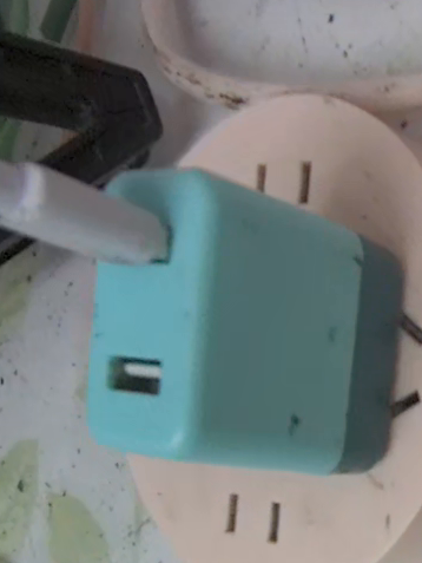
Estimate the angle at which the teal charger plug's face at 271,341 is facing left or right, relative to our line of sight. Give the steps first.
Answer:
Normal (right, down, forward): x=0.49, y=-0.02, z=-0.87
Result: Right by 33°.
